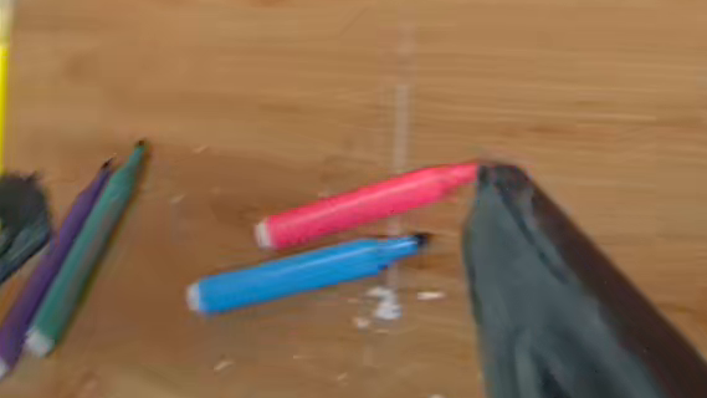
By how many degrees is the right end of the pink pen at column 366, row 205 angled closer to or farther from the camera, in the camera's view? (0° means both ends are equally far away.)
6 degrees closer to the camera

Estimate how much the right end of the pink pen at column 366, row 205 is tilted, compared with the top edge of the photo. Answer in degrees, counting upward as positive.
17

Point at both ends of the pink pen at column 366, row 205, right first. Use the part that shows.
column 479, row 170 and column 256, row 239

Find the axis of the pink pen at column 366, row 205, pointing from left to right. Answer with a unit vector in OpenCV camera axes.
(0.95, -0.30, -0.11)

